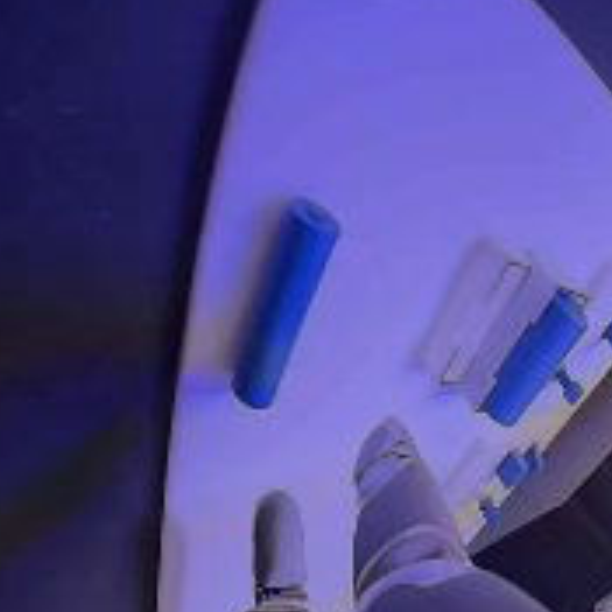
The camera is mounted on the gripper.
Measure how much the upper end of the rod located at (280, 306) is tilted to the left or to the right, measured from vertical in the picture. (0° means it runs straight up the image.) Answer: 20° right
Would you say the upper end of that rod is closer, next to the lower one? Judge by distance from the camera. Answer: yes
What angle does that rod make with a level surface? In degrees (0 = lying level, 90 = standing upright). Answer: 1°
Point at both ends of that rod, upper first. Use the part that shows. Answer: (319, 206) and (246, 405)
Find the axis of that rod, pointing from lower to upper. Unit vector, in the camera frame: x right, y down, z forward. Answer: [0.39, -0.82, -0.42]
